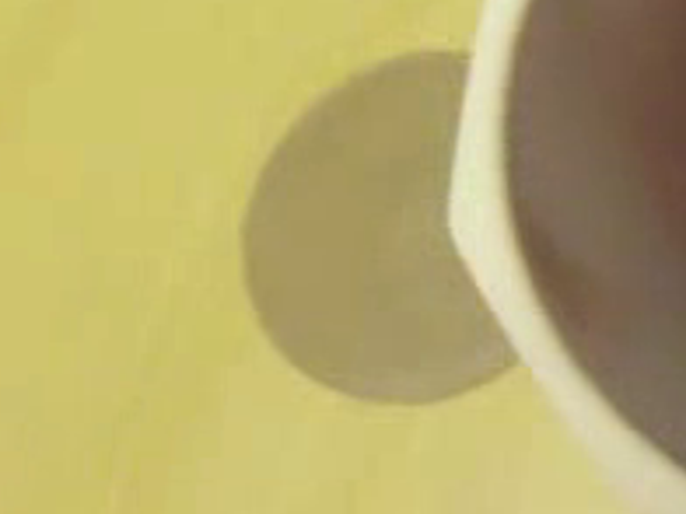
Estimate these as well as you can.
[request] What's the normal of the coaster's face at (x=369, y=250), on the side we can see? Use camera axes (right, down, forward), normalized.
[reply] x=-0.52, y=-0.31, z=-0.80
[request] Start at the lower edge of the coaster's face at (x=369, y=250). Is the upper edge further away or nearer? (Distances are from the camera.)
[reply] Further away
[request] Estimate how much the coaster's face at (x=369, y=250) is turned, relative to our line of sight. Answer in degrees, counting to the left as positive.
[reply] 32
